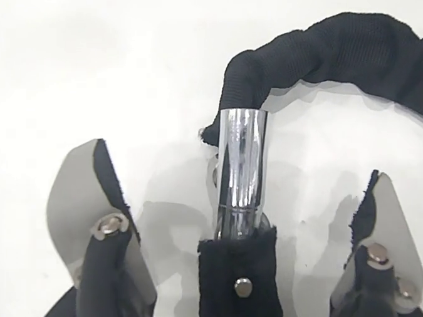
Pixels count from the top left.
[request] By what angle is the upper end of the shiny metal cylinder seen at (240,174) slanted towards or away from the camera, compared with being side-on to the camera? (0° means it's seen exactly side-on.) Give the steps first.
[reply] Ends: upper (243,108); lower (237,240)
Axis, lower to upper (right, down, forward): [0.04, -1.00, -0.06]
Result: 6 deg towards
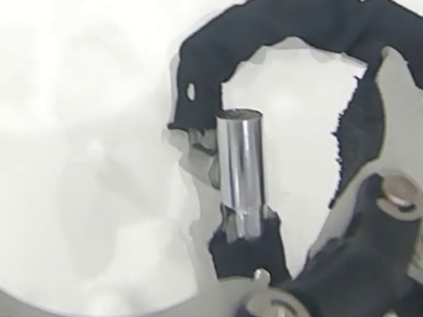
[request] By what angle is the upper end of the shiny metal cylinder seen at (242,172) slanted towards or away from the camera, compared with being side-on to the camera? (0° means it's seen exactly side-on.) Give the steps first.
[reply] Ends: upper (236,109); lower (248,240)
Axis, lower to upper (right, down, forward): [-0.06, -0.95, -0.31]
Result: 20 deg towards
